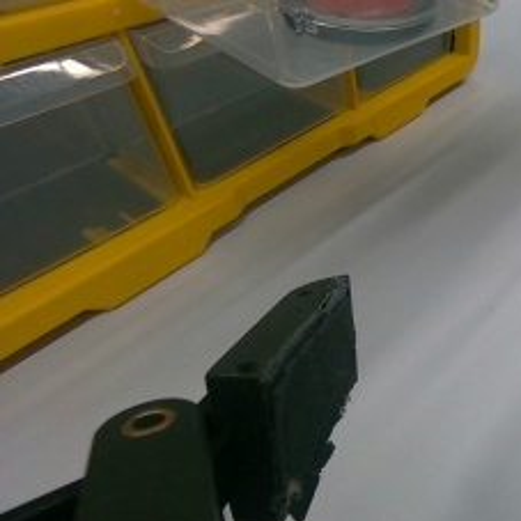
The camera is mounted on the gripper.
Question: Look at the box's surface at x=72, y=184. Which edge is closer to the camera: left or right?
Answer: the left edge

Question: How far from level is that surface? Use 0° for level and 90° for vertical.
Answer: 87 degrees

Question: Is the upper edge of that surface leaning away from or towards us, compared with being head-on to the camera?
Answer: towards us

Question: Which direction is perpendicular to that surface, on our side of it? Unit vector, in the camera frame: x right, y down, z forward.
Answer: x=0.58, y=0.50, z=-0.64

